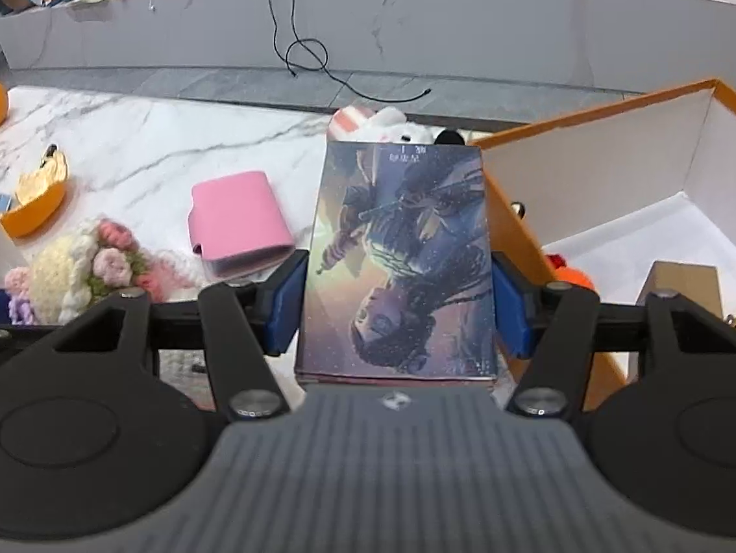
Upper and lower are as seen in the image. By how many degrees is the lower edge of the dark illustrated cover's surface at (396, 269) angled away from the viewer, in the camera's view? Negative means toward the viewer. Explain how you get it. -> Normal (right, down, forward): [-0.04, -0.44, -0.90]
Result: -27
